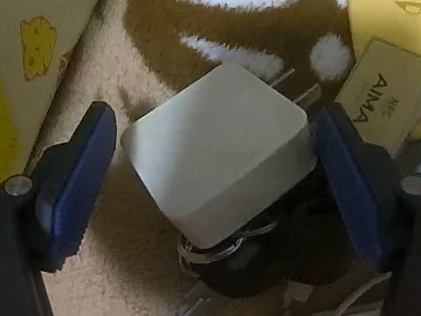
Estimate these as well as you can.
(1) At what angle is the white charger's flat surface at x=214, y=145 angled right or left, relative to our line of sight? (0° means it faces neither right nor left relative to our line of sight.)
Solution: 18° left.
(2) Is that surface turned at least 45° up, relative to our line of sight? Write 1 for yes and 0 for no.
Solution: 0
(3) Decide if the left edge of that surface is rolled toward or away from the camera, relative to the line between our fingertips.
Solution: Away.
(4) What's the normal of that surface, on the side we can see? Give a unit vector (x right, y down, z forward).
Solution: x=-0.28, y=-0.50, z=-0.82
